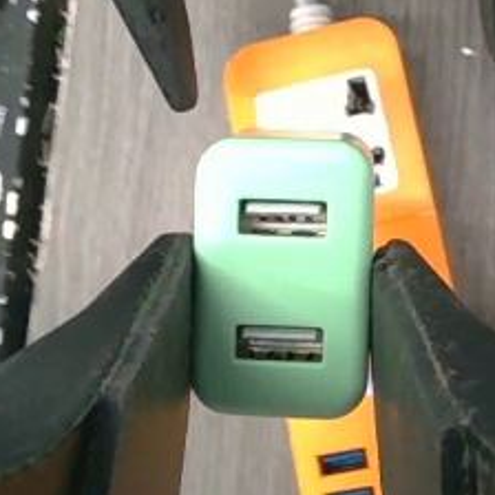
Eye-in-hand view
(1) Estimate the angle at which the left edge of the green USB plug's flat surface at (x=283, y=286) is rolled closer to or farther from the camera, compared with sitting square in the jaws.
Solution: farther by 2 degrees
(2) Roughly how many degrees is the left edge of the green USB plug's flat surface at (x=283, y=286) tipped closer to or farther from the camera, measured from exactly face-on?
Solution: farther by 3 degrees
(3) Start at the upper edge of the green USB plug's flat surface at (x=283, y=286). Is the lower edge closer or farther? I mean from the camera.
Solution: farther
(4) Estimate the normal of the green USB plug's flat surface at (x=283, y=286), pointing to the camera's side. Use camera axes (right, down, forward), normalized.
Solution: (-0.09, 0.15, -0.98)
